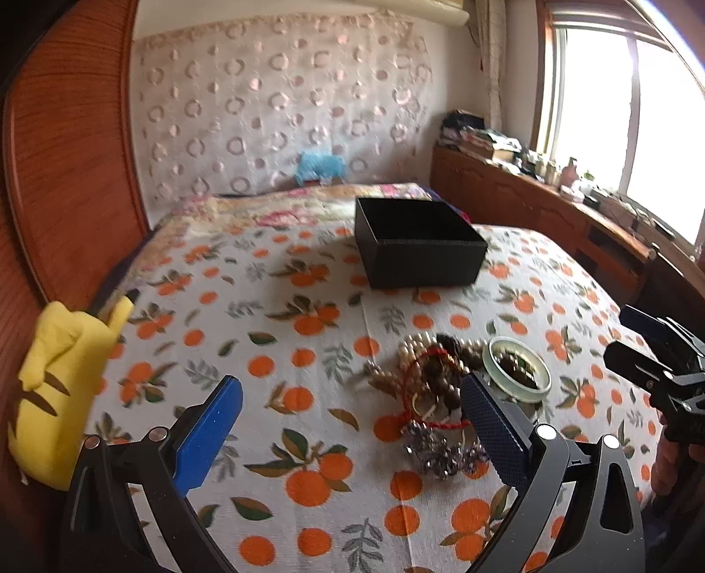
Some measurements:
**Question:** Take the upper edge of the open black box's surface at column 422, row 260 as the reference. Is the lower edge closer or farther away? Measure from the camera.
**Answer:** Farther away

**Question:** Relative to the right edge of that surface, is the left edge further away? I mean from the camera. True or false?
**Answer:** False

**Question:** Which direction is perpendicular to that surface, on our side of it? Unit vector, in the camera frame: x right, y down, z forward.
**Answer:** x=0.13, y=0.63, z=-0.77

